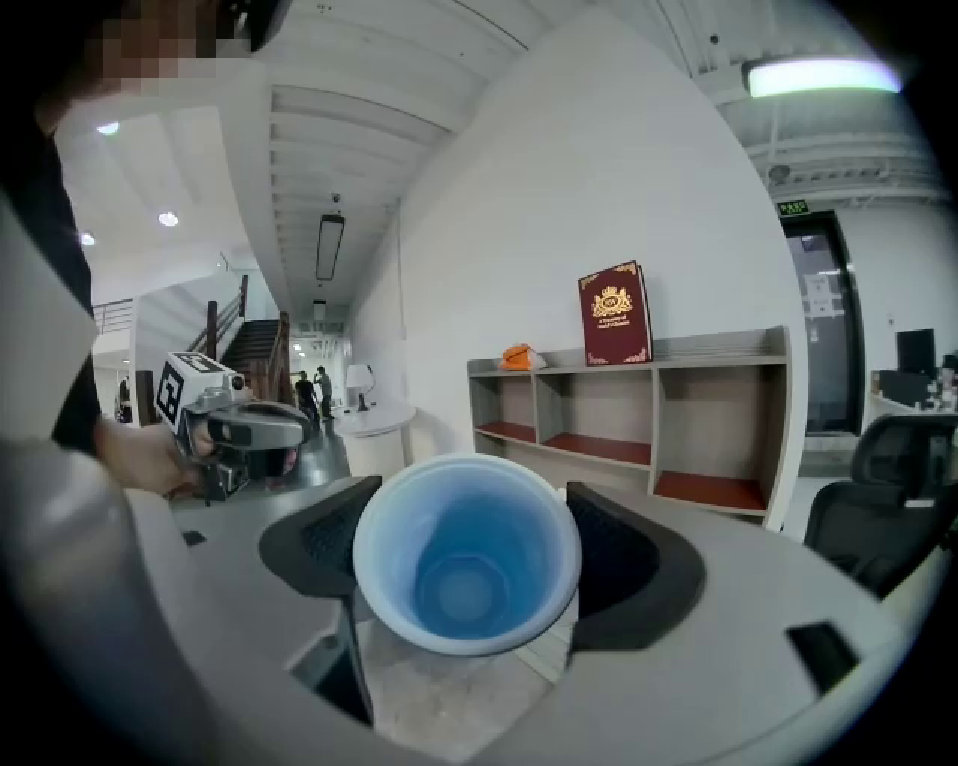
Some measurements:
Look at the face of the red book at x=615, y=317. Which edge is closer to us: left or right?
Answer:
right
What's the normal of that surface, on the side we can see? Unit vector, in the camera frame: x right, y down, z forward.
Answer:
[-0.84, 0.09, -0.53]
